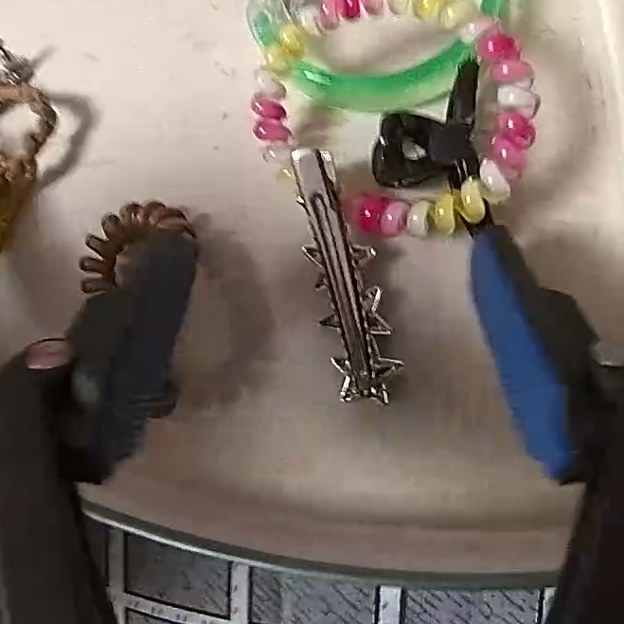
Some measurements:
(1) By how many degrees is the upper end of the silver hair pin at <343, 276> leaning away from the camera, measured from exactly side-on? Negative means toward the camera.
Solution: -4
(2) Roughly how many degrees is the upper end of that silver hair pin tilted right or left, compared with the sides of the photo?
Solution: 15 degrees left
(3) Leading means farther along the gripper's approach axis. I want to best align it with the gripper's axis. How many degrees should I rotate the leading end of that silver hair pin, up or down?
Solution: turn it 61 degrees down
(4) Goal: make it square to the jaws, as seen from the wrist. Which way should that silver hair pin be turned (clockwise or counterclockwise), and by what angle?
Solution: turn it 17 degrees clockwise
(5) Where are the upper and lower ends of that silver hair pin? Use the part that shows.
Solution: <308, 146> and <379, 404>
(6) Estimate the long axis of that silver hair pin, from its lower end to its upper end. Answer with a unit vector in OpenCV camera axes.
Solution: x=-0.26, y=-0.96, z=-0.11
